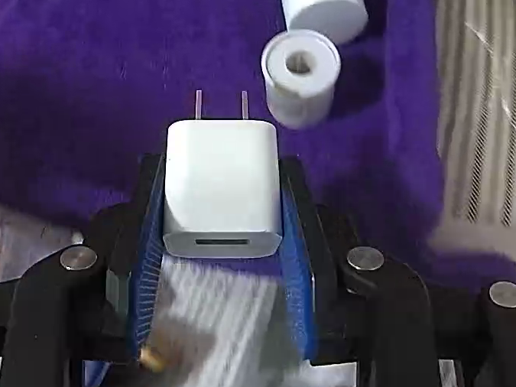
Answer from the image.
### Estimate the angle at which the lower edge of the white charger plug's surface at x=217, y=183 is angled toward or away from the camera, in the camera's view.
Toward by 16 degrees

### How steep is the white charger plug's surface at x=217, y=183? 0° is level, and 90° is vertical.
6 degrees

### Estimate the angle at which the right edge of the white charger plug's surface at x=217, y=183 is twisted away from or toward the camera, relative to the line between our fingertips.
Toward by 2 degrees

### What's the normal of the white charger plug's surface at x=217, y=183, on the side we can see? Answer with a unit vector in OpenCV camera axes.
(0.04, -0.26, -0.97)

